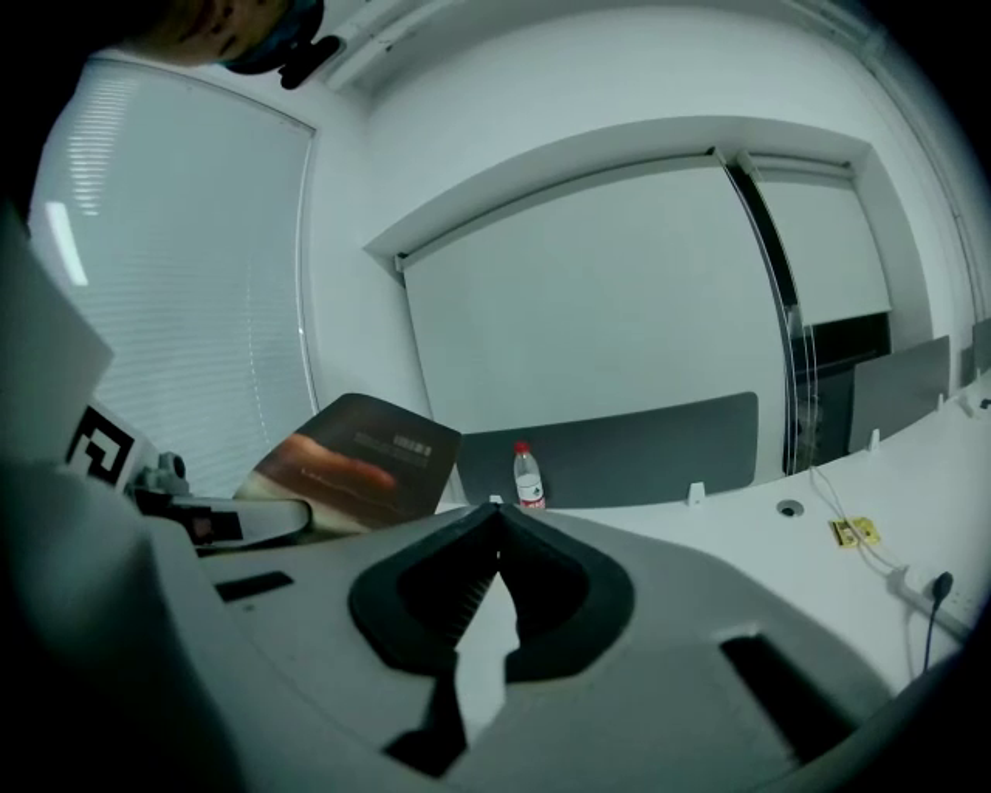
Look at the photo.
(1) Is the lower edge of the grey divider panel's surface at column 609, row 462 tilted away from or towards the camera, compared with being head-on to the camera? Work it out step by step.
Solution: Normal (right, down, forward): x=-0.40, y=0.21, z=-0.89
Result: Away
